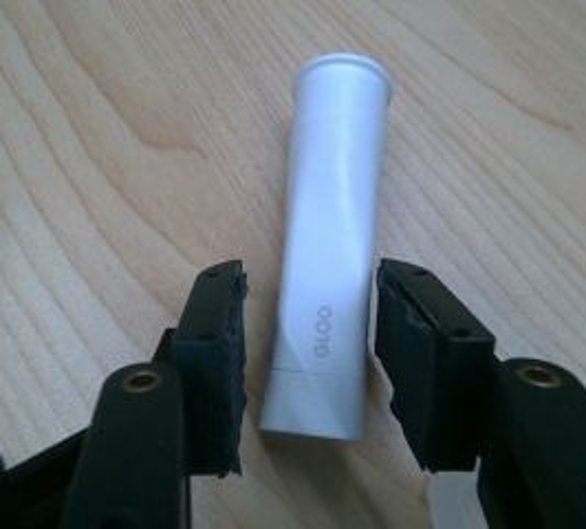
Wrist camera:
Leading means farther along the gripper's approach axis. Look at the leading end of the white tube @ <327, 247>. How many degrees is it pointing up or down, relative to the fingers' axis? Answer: 54 deg up
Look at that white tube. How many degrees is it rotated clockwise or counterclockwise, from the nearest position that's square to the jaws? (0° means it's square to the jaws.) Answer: 8 deg clockwise
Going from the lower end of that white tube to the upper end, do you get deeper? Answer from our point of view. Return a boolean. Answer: true
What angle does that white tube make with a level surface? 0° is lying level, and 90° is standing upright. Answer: 3 deg
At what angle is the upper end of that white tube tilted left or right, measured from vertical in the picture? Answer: 5 deg right
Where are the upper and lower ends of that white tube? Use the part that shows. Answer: <344, 54> and <310, 434>
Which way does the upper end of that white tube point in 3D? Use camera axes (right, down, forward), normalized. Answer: (0.10, -0.94, 0.31)
